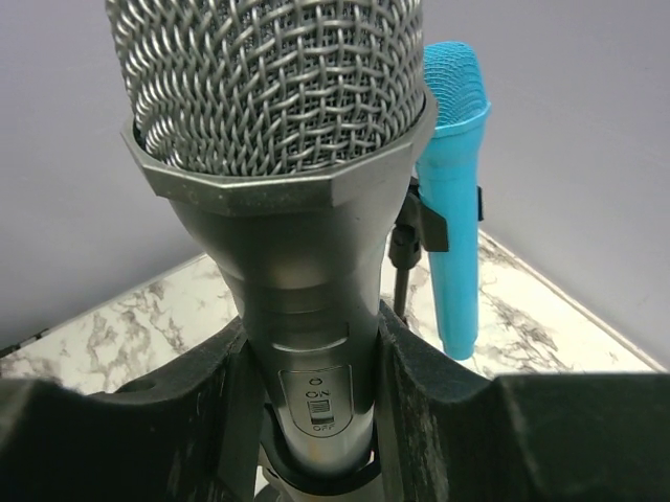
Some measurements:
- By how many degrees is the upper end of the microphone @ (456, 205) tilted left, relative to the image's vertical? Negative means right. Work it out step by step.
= Ends: upper (456, 40); lower (455, 359)
Result: 0
